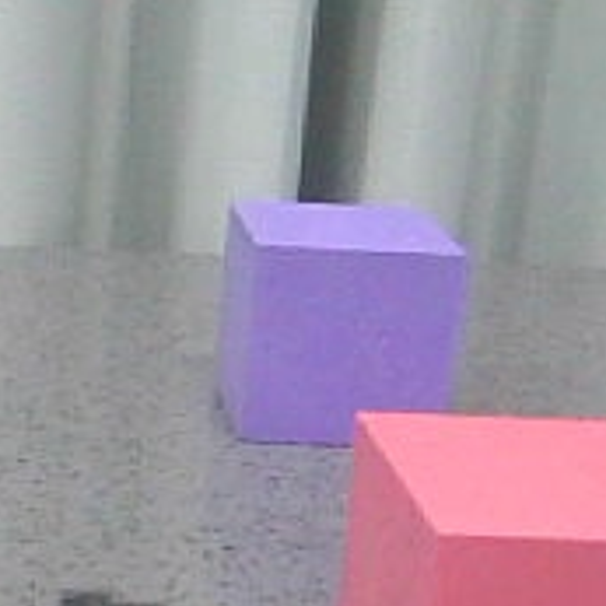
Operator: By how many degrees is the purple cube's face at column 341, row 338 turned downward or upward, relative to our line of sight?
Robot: 19 degrees down
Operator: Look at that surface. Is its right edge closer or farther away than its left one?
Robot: Farther away
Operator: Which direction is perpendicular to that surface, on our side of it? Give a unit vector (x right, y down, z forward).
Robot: (0.16, 0.31, -0.94)
